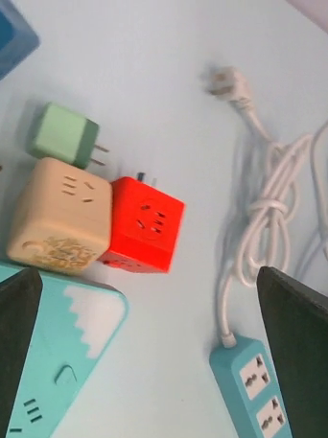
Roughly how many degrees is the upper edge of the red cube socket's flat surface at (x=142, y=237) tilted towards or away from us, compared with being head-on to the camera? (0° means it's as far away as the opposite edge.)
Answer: away by 4°
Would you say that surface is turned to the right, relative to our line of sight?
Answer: yes
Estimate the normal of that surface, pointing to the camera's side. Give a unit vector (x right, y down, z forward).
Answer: x=0.58, y=-0.10, z=-0.81
